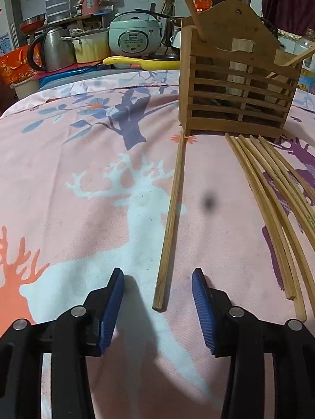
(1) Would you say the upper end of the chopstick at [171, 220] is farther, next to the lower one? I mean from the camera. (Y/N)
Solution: Y
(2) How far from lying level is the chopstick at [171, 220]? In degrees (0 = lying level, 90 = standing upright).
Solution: 0 deg
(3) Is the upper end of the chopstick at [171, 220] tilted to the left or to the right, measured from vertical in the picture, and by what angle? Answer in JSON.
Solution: {"direction": "right", "degrees": 9}
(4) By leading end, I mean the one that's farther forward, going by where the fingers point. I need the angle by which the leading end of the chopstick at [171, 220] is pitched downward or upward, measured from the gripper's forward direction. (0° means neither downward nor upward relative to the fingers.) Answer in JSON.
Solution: {"direction": "up", "degrees": 40}
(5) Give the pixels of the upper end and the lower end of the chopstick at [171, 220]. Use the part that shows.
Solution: [184, 129] and [156, 311]
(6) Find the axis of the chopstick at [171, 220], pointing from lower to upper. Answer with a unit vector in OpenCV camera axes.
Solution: x=0.16, y=-0.77, z=0.62
